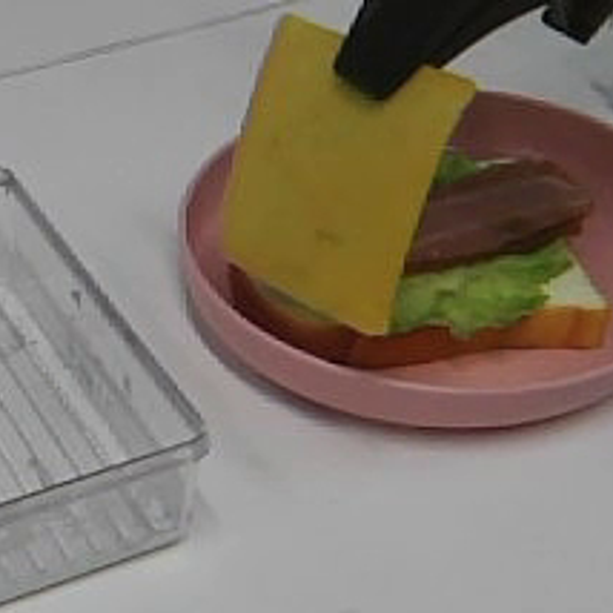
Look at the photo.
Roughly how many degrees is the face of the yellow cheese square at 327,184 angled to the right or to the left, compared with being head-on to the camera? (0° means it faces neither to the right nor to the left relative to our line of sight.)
left by 32°

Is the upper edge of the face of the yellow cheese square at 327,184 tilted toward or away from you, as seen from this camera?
toward

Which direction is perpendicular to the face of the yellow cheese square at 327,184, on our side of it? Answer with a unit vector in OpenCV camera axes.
(-0.53, 0.29, -0.80)

